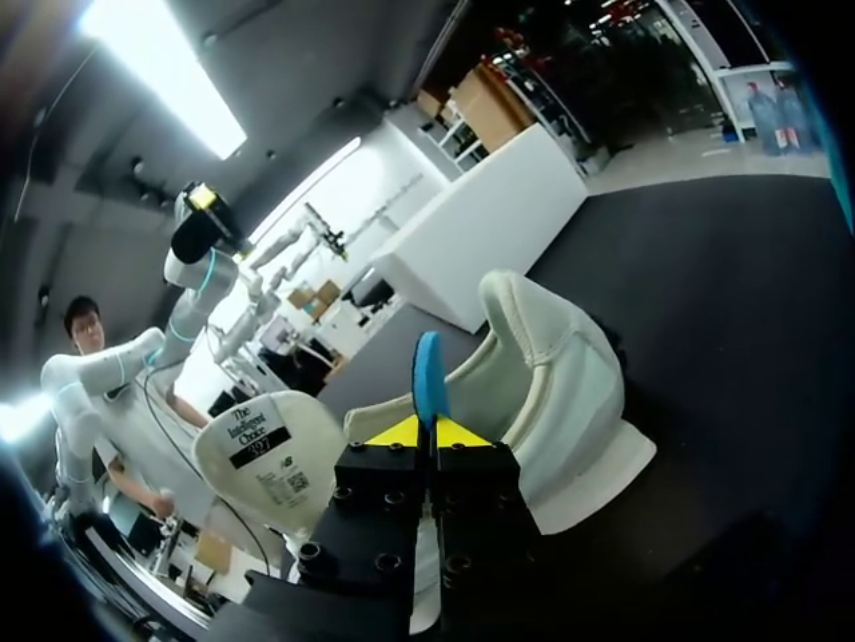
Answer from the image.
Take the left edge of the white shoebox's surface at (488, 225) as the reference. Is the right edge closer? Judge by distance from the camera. nope
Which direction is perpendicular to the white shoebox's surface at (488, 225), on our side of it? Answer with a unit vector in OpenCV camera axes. x=0.31, y=0.19, z=-0.93
